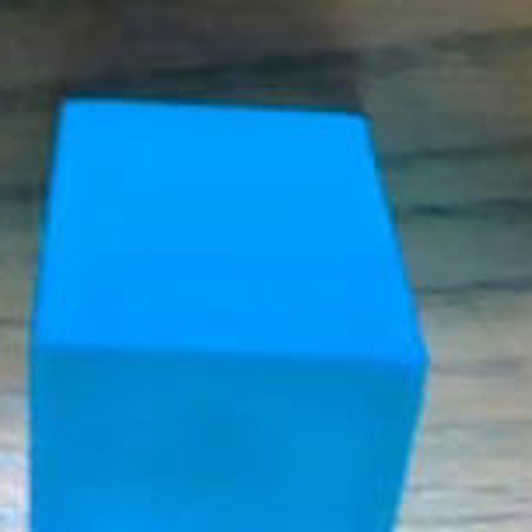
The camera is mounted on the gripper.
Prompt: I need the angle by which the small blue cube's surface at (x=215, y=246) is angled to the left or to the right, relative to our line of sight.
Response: 7° right

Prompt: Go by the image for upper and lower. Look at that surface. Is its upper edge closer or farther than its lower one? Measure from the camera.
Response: farther

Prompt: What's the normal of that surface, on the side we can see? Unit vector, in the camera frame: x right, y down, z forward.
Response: (0.11, -0.71, -0.69)

